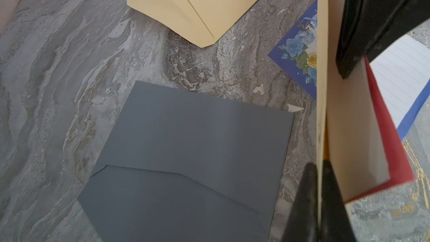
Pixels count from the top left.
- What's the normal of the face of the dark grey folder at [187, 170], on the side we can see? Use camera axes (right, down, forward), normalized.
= x=-0.51, y=-0.14, z=-0.85
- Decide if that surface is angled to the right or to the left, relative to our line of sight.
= left
